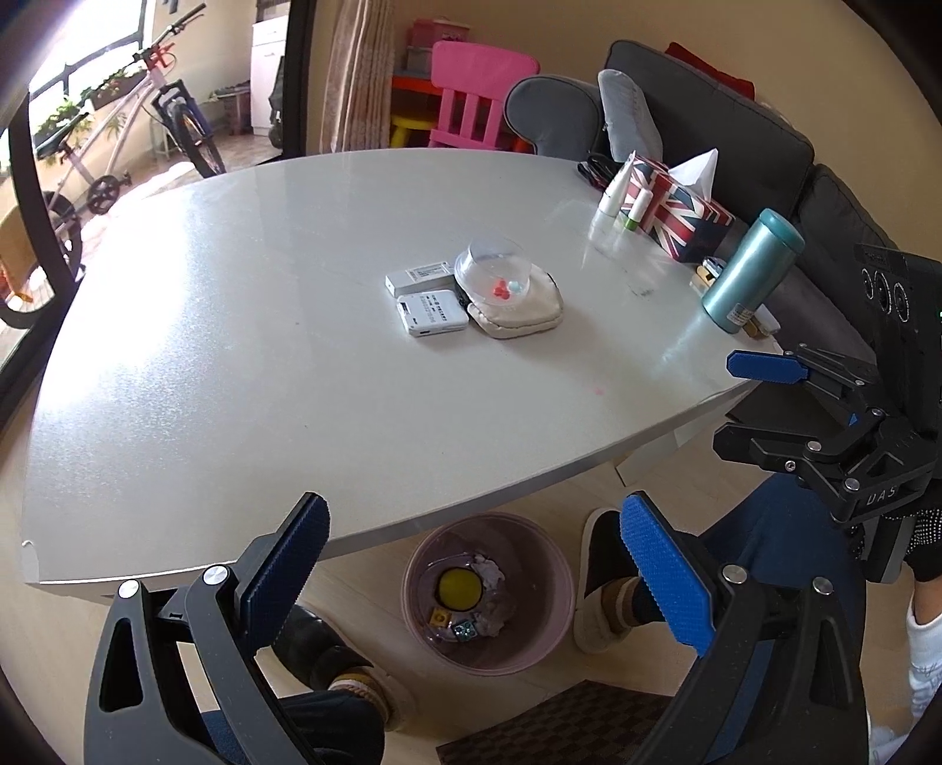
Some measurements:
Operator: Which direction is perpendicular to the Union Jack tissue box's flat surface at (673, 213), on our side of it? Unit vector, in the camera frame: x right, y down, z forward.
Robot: x=-0.88, y=0.26, z=-0.39
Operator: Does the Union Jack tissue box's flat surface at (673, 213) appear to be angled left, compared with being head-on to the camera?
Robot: yes
